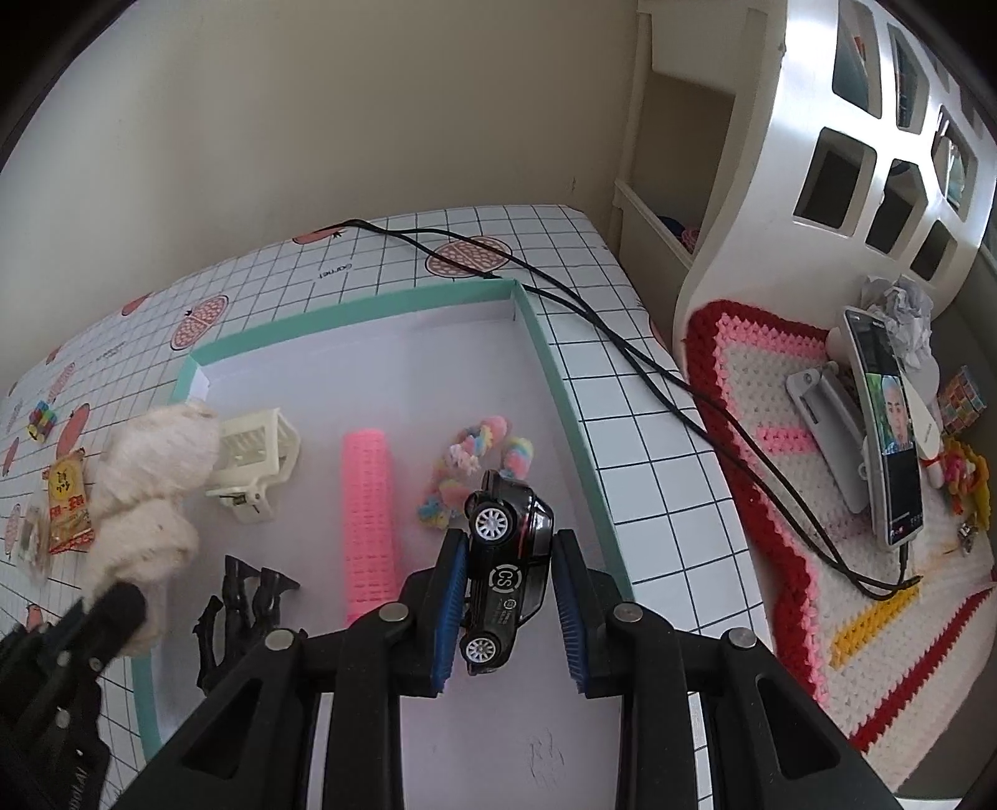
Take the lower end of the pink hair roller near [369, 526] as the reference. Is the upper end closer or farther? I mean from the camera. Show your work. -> Ends: upper [368, 428]; lower [377, 623]
Axis, lower to upper (right, down, forward): (-0.18, -0.77, 0.62)
Result: farther
